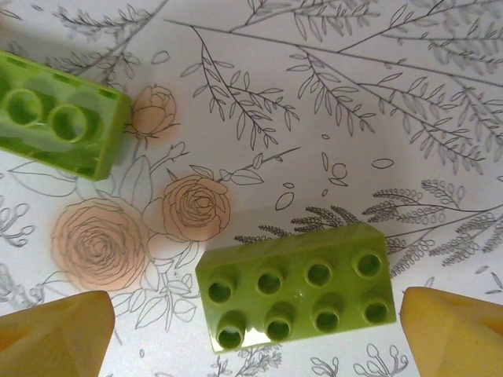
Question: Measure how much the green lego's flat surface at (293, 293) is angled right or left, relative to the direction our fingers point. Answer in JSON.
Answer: {"direction": "left", "degrees": 6}

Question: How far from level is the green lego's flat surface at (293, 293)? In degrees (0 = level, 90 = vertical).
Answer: 5 degrees

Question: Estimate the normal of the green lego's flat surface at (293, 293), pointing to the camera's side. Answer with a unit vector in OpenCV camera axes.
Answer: x=-0.10, y=0.07, z=-0.99

